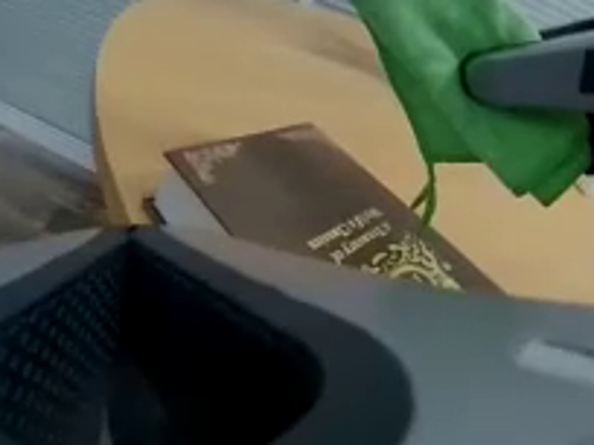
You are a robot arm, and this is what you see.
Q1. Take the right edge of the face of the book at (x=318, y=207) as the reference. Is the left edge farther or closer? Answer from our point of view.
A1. Closer

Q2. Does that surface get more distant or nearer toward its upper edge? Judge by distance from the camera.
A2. More distant

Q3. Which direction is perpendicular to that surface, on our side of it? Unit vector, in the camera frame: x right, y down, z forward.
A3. (0.47, -0.66, -0.59)

